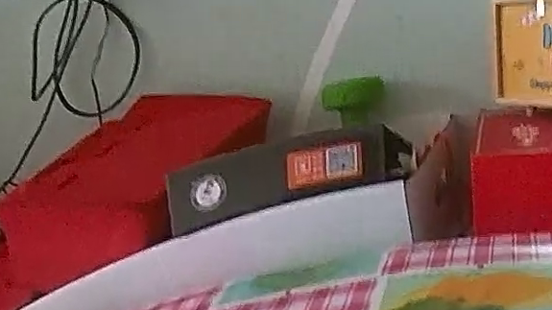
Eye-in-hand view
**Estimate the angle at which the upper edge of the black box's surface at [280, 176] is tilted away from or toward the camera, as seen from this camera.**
Away from the camera by 5 degrees.

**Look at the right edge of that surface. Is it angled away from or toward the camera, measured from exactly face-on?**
Toward the camera.

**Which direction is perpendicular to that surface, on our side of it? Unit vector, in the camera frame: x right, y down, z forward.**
x=-0.26, y=-0.12, z=-0.96

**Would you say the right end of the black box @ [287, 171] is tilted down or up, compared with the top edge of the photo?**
Up.

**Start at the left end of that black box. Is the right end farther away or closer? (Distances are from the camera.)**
Closer.

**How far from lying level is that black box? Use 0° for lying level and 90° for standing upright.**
1 degree.

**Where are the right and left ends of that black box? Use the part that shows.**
[412, 146] and [167, 211]

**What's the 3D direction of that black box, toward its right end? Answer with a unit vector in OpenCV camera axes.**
x=0.95, y=-0.21, z=-0.24

